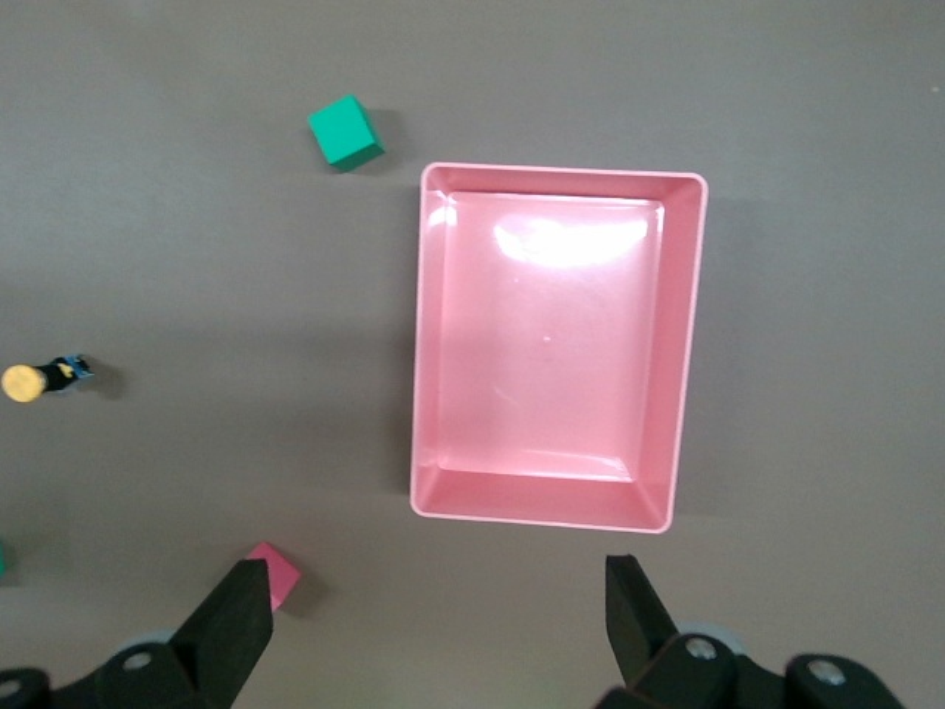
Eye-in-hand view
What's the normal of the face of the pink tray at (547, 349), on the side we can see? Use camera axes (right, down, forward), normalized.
[-0.08, 0.17, -0.98]
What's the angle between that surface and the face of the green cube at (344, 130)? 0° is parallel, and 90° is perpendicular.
1°
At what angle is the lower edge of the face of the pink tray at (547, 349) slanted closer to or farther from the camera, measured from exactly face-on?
farther by 9°
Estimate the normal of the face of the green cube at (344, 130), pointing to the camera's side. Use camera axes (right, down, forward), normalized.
[-0.09, 0.19, -0.98]
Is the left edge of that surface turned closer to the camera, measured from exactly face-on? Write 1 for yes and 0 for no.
0
